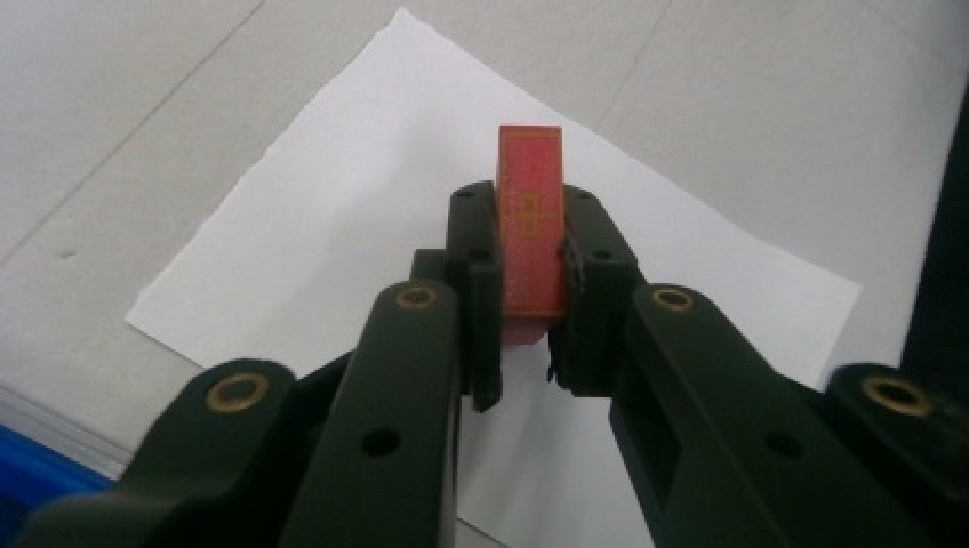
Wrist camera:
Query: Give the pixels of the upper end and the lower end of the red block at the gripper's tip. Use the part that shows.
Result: <529, 125> and <535, 343>
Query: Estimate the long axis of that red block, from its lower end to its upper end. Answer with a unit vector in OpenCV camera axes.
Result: [0.00, -0.97, 0.25]
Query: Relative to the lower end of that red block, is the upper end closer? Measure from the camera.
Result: no
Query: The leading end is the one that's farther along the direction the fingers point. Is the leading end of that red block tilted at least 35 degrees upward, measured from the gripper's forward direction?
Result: yes
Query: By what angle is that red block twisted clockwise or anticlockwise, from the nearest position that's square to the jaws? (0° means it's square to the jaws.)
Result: 0 degrees
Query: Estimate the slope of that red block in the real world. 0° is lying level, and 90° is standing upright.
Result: 1 degree
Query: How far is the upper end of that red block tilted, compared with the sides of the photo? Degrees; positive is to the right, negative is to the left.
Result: -2
